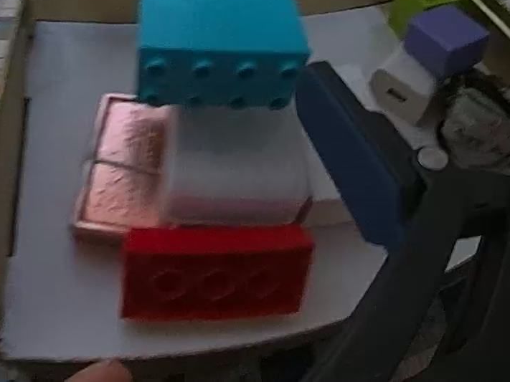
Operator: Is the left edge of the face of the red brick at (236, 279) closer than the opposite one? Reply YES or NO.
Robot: YES
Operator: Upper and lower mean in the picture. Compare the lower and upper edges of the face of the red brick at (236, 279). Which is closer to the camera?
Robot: the upper edge
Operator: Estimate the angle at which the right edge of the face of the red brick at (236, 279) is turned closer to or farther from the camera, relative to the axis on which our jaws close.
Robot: closer to the camera by 7 degrees
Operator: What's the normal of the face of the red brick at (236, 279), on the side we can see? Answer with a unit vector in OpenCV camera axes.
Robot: (0.21, 0.39, -0.90)
